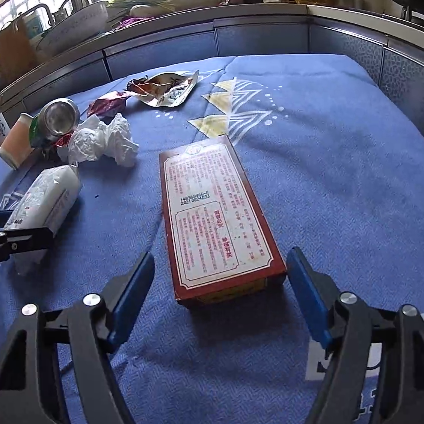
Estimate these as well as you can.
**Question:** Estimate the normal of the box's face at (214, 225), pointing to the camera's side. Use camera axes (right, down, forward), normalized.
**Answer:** x=-0.19, y=-0.59, z=-0.78

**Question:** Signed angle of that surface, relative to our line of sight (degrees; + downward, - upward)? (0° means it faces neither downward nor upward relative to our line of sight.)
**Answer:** -34

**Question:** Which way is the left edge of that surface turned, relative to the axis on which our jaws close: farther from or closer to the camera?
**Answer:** Farther

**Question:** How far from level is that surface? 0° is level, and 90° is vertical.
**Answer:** 2°

